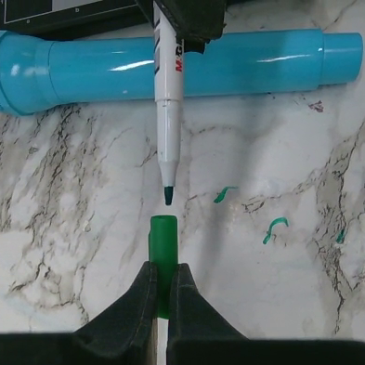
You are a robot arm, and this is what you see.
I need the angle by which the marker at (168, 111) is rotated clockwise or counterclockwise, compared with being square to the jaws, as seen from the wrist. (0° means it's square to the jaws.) 0 degrees.
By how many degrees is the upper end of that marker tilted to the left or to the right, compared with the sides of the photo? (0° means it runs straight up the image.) Left by 1 degree.
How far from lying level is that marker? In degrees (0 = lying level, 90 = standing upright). 22 degrees.
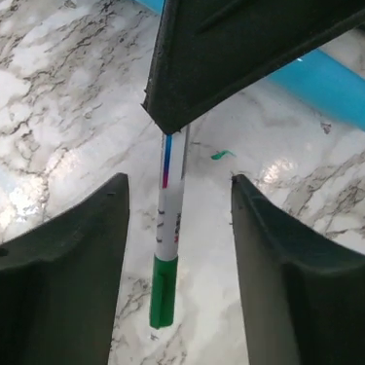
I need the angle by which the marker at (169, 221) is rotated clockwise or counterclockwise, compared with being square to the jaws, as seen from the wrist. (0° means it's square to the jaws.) CW by 7 degrees.
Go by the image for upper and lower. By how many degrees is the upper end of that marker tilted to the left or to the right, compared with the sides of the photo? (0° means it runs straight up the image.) Right by 5 degrees.
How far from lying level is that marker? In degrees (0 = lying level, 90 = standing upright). 30 degrees.
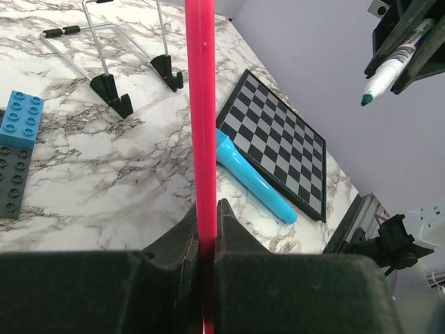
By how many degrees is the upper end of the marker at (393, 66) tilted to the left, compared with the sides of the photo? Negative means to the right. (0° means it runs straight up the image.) -38
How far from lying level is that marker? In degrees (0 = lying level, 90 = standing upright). 20 degrees.
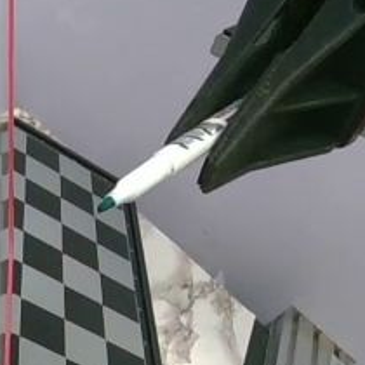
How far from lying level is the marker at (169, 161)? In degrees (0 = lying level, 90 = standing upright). 23 degrees.
